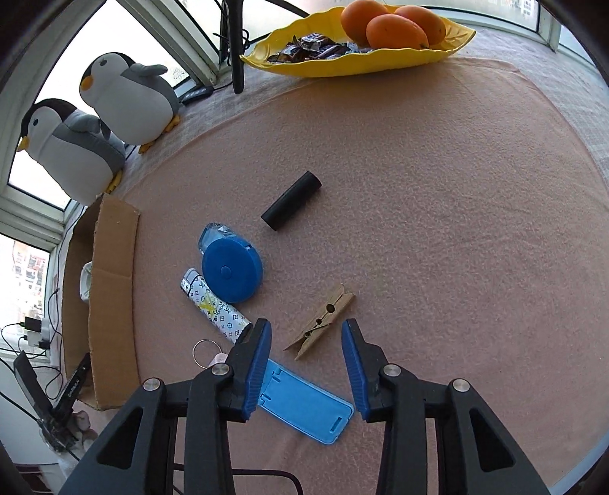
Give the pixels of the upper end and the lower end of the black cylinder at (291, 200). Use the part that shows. (315, 176) and (268, 225)
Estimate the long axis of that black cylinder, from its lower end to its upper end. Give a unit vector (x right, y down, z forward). x=0.69, y=-0.72, z=-0.03
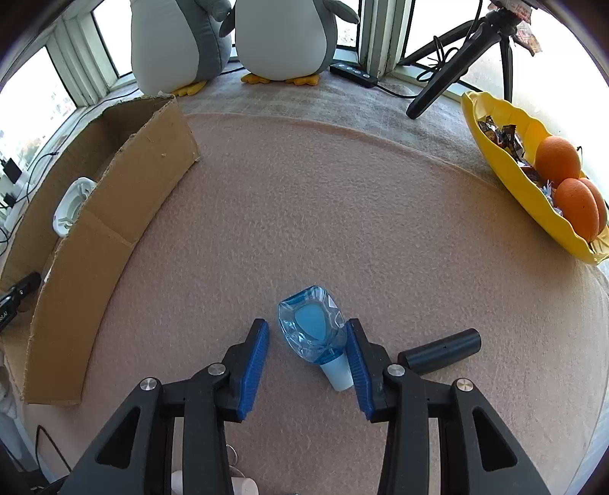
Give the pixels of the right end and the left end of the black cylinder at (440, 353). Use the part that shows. (480, 337) and (398, 367)
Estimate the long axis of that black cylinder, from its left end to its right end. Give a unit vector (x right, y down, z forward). x=0.99, y=-0.15, z=0.04
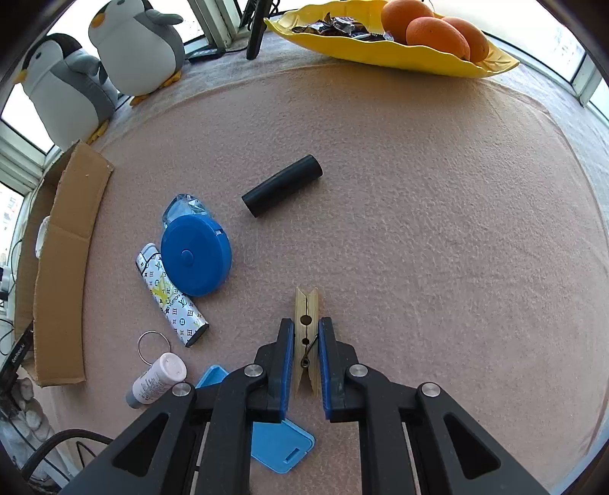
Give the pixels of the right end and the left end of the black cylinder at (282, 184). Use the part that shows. (317, 162) and (248, 208)
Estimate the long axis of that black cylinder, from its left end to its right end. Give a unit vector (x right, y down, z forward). x=0.82, y=-0.57, z=0.03
